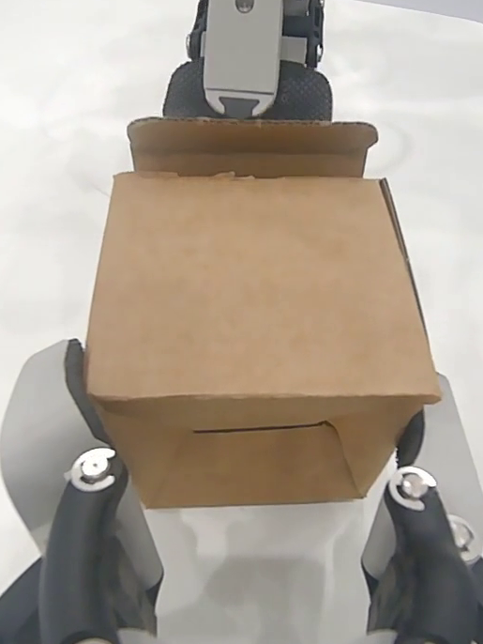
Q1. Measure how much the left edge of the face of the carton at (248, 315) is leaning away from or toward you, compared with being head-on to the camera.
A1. 0 degrees.

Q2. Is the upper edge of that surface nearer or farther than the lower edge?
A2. Farther.

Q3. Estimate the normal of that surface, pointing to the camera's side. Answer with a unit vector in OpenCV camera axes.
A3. x=-0.02, y=-0.63, z=-0.78

